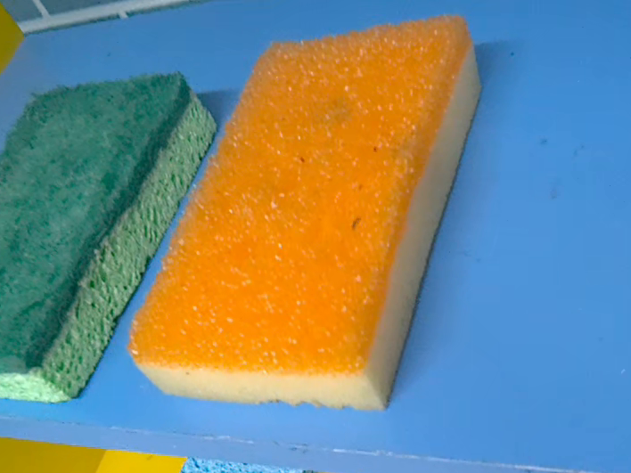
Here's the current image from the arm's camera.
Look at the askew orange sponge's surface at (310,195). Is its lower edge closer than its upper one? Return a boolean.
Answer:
True
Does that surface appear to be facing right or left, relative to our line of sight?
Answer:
Left.
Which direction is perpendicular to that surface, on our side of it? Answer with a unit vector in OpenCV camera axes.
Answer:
x=-0.38, y=-0.72, z=-0.58
